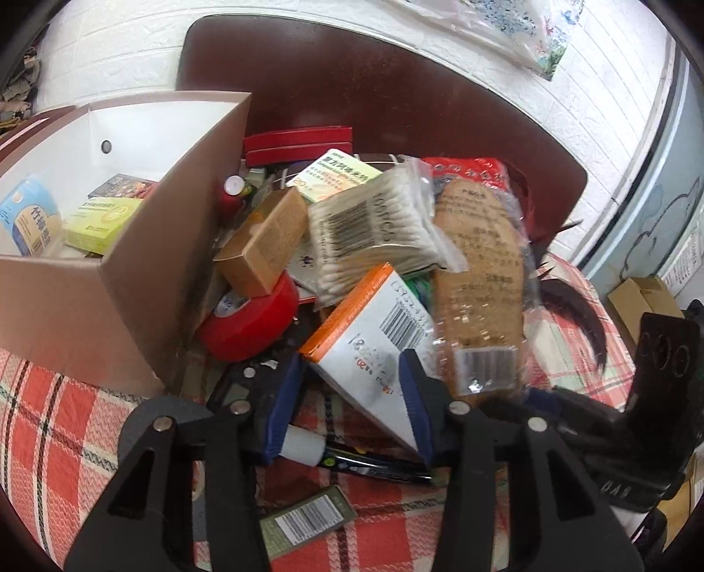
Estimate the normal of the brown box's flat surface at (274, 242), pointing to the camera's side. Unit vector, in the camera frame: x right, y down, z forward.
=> x=0.93, y=-0.13, z=-0.35
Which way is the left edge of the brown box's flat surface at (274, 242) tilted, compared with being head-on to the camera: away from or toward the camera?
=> toward
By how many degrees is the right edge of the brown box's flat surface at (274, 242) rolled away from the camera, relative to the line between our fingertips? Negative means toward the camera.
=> 67
